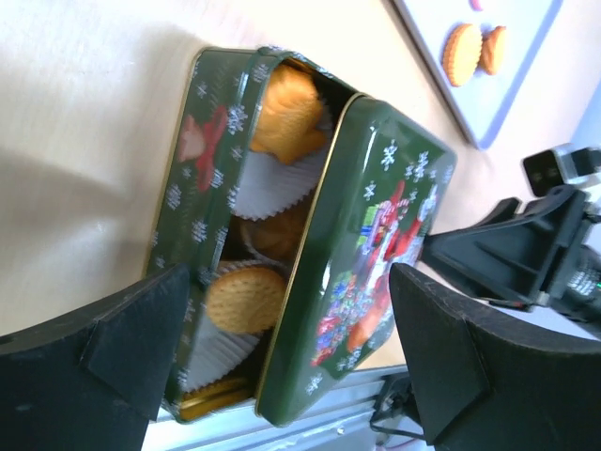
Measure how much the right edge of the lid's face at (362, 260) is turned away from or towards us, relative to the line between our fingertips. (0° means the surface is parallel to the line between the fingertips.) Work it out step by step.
Normal (right, down, forward): (0.75, 0.35, -0.56)
Line between the fingertips: (1.00, -0.01, -0.01)
Result: 49 degrees away
